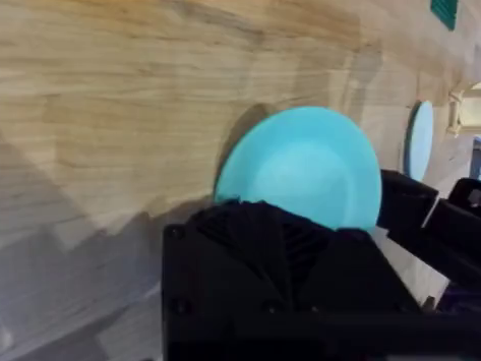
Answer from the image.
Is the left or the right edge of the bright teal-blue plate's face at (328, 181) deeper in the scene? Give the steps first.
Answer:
Normal (right, down, forward): [0.40, 0.16, -0.90]
Result: Right.
